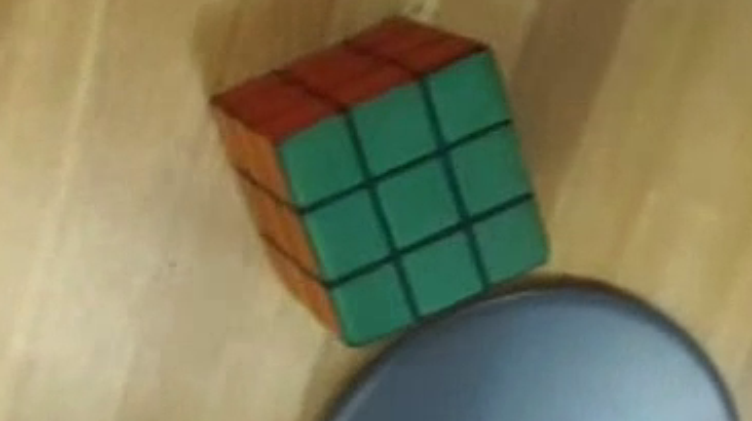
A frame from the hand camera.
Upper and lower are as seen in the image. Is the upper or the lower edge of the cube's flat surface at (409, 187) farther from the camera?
the lower edge
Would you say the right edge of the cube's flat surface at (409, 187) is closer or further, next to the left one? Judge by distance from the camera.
further
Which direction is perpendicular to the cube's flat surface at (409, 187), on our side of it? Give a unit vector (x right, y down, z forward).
[0.32, 0.26, -0.91]
